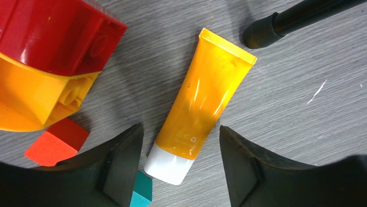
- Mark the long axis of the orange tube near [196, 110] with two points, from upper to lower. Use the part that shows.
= [233, 42] and [159, 178]
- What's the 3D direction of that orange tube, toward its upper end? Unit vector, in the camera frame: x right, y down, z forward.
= [0.46, -0.87, -0.17]
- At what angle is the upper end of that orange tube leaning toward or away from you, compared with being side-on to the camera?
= 11° toward me
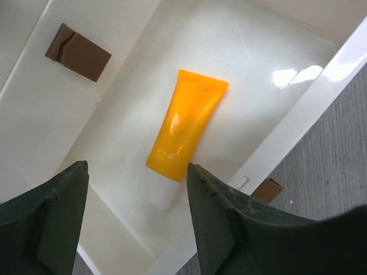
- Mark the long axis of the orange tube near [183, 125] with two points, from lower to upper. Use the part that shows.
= [163, 175] and [203, 73]
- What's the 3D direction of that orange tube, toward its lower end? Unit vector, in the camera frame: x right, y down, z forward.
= [-0.36, 0.93, -0.07]
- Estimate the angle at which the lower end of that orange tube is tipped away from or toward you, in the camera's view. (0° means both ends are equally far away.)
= 6° toward me
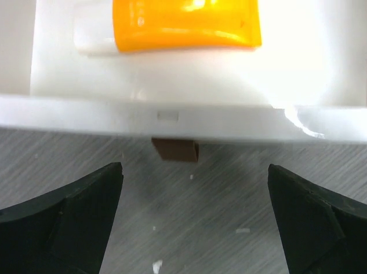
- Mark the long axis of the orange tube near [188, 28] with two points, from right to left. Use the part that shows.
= [262, 29] and [113, 28]
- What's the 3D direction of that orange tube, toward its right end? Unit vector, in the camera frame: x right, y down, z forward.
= [1.00, -0.02, 0.00]
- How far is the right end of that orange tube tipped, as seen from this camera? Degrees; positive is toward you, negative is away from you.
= -2
